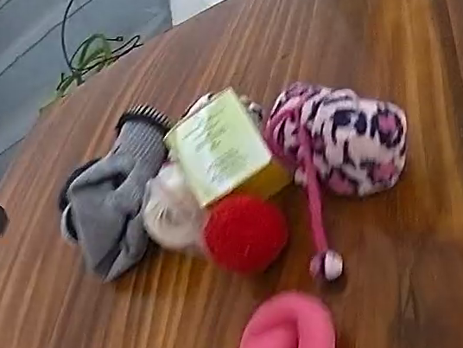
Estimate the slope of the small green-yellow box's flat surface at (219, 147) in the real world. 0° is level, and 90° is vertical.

37°

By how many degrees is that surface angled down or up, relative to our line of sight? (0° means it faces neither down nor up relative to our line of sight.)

15° up

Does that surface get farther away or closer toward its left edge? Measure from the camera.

Farther away

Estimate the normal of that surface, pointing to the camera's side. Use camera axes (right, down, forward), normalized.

x=-0.34, y=-0.20, z=-0.92

